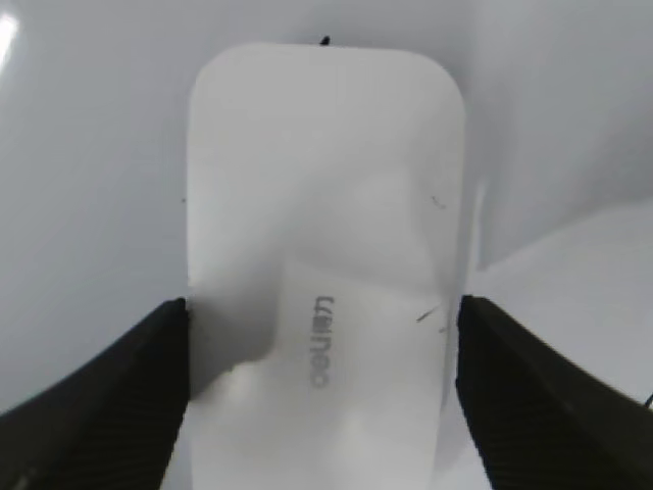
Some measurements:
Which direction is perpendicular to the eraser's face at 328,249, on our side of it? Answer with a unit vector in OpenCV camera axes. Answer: [0.04, 0.20, -0.98]
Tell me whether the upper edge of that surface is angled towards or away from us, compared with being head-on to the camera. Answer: Towards us.
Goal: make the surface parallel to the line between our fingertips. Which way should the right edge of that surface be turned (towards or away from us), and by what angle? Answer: Turn it 1 degree towards us.
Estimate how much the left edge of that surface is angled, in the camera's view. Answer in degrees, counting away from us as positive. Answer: -3
